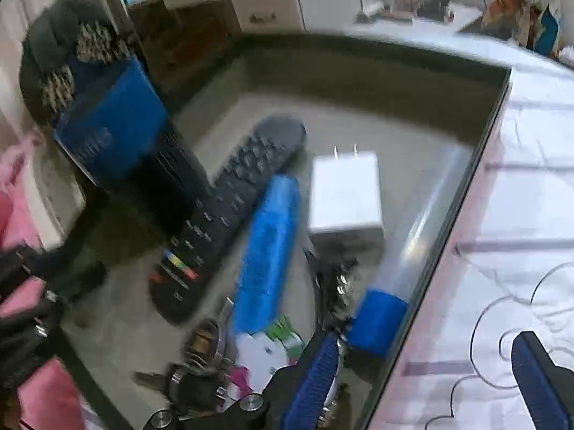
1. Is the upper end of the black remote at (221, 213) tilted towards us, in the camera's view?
no
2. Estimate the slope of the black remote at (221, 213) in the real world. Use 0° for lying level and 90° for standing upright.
1 degree
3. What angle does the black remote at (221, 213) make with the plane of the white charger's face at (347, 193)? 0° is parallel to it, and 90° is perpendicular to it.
0 degrees
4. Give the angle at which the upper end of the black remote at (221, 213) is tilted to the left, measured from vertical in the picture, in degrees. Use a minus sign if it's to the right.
-33
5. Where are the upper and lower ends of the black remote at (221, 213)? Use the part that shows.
(293, 116) and (164, 318)
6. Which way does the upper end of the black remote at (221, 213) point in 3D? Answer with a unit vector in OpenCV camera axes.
x=0.48, y=-0.79, z=0.39
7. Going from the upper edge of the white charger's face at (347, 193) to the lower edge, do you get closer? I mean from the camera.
yes
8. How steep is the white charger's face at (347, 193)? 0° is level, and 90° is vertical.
3 degrees
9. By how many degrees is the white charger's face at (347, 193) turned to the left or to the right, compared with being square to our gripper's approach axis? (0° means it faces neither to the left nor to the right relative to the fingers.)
right by 4 degrees
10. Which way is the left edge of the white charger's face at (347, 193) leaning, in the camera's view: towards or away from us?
away
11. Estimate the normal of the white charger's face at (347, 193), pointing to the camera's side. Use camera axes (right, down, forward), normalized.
x=-0.29, y=-0.55, z=-0.78
